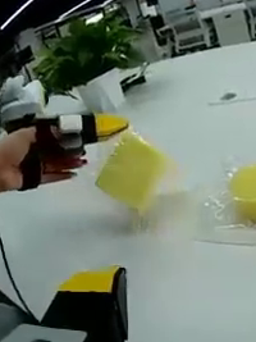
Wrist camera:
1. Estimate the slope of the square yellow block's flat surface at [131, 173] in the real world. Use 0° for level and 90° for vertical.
57 deg
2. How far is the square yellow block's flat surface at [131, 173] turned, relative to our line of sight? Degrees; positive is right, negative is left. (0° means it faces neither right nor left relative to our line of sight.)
-7
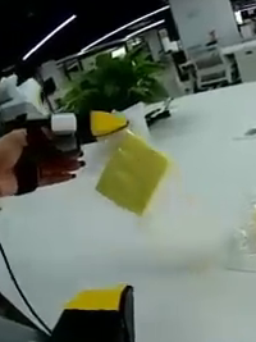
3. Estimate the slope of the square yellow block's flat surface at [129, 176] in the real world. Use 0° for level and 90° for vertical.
63 deg
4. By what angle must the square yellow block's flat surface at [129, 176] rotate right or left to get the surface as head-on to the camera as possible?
turn it right by 13 deg
